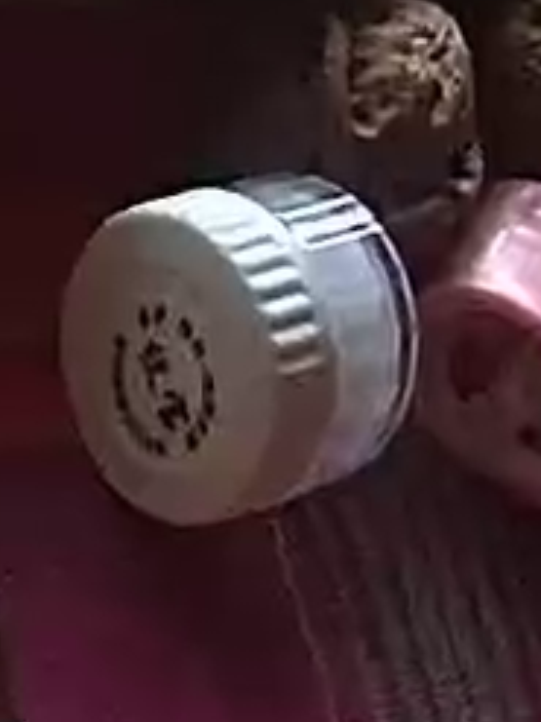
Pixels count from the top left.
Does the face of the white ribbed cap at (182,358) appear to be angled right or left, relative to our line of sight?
left

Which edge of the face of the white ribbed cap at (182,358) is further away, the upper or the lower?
the lower edge

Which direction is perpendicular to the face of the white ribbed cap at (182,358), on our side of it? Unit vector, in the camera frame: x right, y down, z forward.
(-0.68, 0.21, -0.71)

